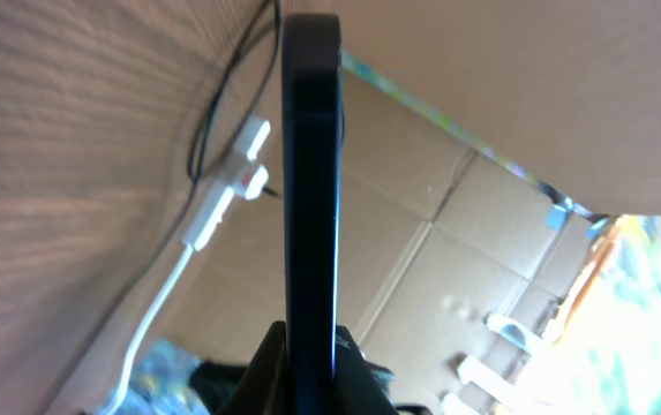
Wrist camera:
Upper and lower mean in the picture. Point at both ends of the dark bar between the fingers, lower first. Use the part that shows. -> (311, 414) and (311, 15)
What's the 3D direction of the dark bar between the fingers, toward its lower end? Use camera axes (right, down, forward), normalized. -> (-0.02, 0.95, 0.31)
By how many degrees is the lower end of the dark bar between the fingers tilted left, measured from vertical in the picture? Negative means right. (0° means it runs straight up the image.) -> 0
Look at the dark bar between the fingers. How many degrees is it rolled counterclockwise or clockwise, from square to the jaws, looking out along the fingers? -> 0°
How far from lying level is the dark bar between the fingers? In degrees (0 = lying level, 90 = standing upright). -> 29°
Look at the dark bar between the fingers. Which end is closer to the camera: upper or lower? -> upper
